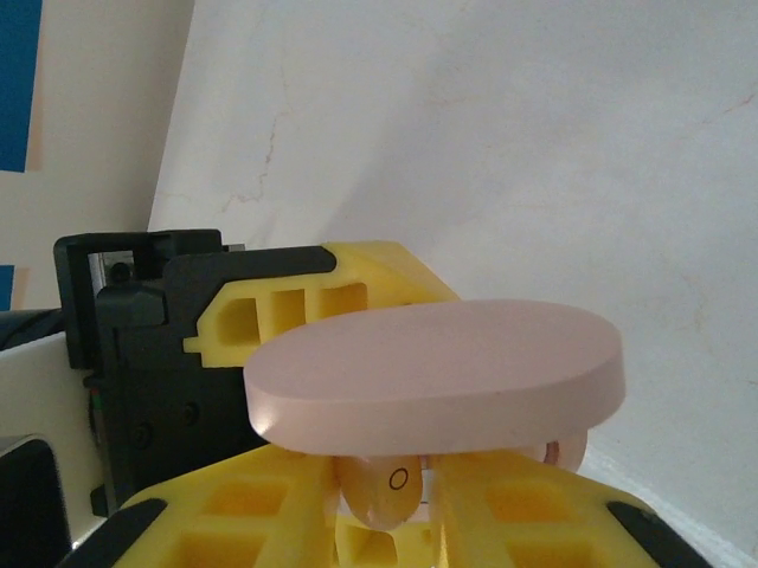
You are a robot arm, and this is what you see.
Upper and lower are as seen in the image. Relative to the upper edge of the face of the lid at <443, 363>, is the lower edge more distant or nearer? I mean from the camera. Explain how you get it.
Normal (right, down, forward): (-0.11, -0.96, -0.25)
Result: Nearer
